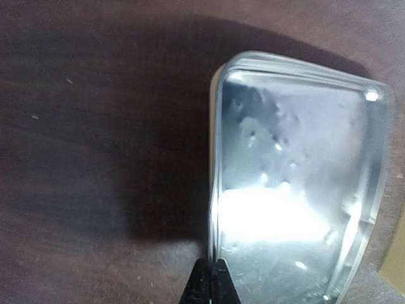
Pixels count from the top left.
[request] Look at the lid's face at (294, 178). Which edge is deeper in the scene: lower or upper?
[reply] The lower edge
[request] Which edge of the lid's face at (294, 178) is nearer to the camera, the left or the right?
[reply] The left edge
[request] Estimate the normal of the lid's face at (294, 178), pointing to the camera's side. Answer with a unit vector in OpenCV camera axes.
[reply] x=0.15, y=0.15, z=-0.98
